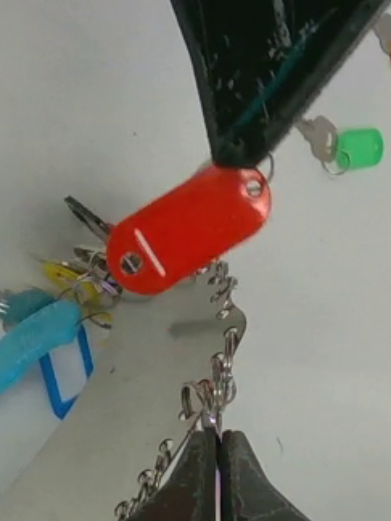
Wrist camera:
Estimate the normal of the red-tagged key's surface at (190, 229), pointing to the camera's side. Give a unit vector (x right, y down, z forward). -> [0.00, 0.07, -1.00]
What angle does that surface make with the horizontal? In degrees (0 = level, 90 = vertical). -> 38 degrees
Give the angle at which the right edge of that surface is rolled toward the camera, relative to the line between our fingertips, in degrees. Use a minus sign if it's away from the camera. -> -3
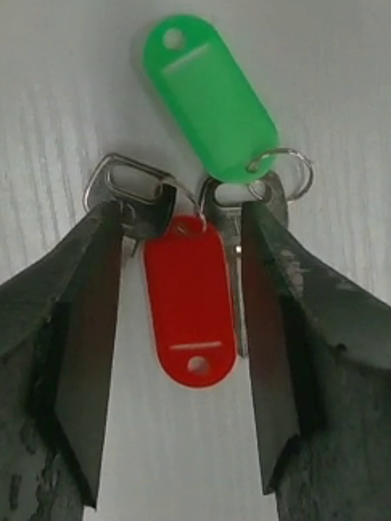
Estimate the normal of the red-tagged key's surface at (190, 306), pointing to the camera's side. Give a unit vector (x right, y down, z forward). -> [0.04, 0.29, -0.96]
